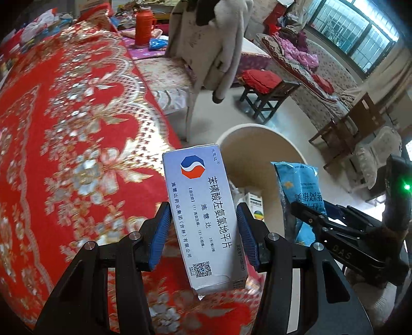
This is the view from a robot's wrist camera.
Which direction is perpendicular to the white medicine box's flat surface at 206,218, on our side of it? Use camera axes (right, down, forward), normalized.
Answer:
x=0.04, y=-0.31, z=-0.95
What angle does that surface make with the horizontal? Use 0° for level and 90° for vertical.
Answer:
13 degrees
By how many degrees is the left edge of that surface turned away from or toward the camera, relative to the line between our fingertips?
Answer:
1 degree toward
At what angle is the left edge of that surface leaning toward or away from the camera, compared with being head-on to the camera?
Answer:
2 degrees toward
